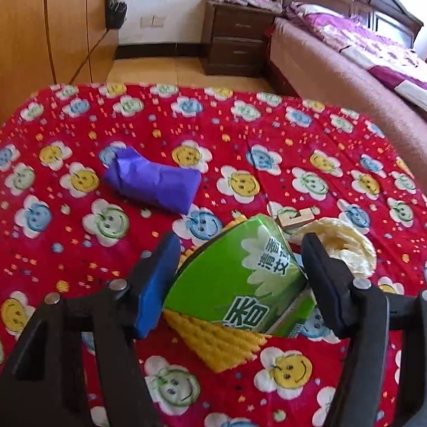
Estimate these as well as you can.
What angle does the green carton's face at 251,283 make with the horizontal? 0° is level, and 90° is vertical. 42°
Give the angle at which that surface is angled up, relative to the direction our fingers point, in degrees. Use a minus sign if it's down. 15
